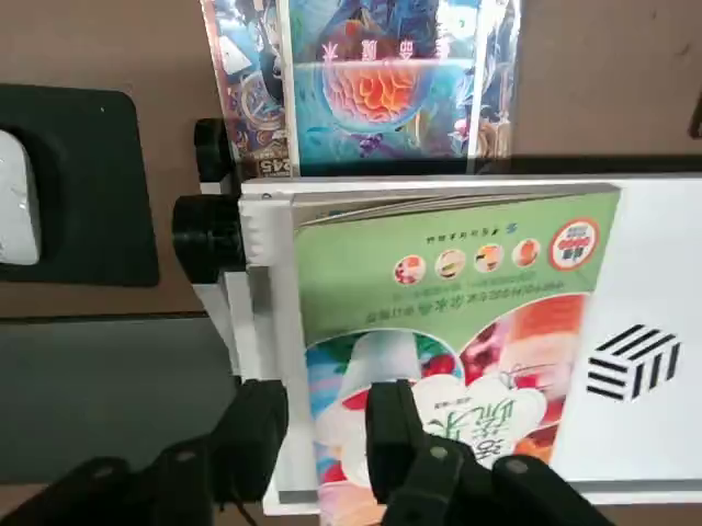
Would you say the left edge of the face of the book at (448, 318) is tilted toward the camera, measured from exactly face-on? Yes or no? yes
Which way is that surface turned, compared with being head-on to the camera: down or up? down
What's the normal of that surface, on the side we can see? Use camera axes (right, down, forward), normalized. x=0.24, y=0.42, z=-0.88
